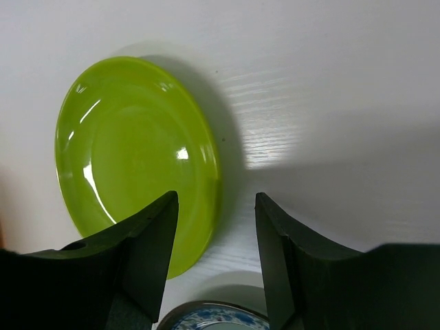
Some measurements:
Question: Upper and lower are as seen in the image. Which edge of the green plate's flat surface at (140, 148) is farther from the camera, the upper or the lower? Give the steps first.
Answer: Normal (right, down, forward): (-0.49, 0.17, -0.85)
Result: Lower.

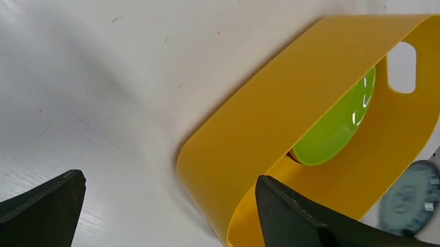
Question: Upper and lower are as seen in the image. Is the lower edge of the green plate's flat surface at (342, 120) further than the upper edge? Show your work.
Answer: Normal (right, down, forward): (0.51, 0.33, -0.80)
Result: Yep.

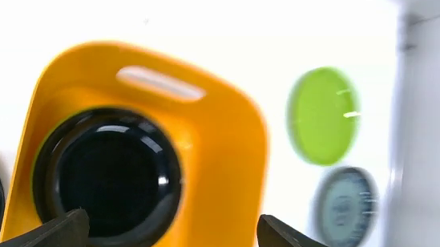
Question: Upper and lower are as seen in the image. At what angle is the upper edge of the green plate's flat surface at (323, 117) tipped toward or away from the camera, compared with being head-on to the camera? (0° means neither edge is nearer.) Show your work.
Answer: Normal (right, down, forward): (0.59, -0.06, -0.81)
Result: 5 deg away.

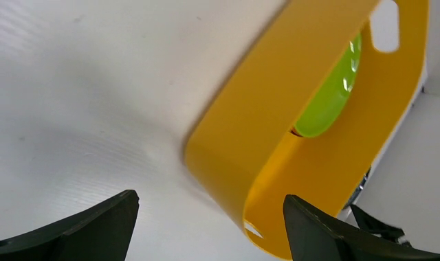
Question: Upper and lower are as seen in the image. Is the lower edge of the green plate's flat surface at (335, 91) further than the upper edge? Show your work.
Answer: Normal (right, down, forward): (0.53, 0.28, -0.80)
Result: Yep.

